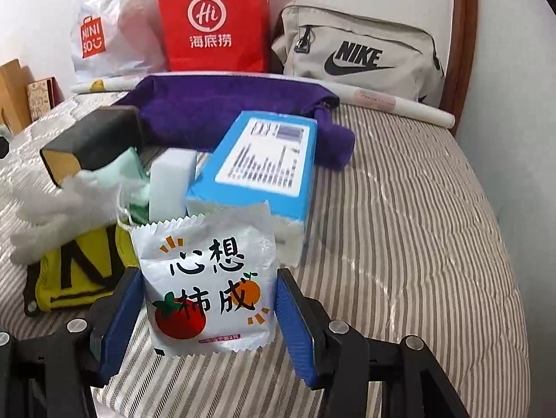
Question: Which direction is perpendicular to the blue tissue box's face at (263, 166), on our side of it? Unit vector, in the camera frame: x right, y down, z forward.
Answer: (0.09, -0.71, -0.70)

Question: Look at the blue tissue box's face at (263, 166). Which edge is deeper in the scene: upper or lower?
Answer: the upper edge

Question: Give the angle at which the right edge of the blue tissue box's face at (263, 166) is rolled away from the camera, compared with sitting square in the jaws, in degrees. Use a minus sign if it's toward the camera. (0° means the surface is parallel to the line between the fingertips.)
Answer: -5

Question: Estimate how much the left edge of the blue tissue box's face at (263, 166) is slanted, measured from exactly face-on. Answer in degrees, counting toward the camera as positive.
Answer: 4

